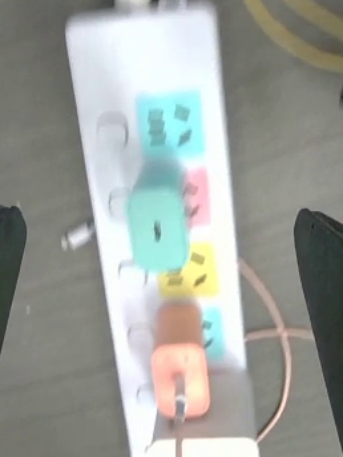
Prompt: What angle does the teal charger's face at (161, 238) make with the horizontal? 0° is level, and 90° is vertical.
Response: 2 degrees

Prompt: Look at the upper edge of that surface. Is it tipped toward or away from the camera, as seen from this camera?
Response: Toward

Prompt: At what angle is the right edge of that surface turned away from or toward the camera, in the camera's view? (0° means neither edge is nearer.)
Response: 5 degrees toward

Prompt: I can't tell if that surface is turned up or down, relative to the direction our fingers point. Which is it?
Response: Up

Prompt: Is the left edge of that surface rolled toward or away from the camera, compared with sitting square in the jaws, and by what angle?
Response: 4 degrees away

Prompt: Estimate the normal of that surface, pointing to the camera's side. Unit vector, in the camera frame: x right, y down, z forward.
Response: x=-0.06, y=0.35, z=-0.93

